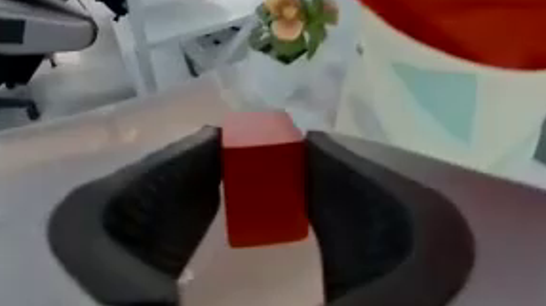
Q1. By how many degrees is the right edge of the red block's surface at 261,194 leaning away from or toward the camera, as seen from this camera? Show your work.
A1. Normal (right, down, forward): (0.12, 0.36, -0.92)
Result: 6° away from the camera

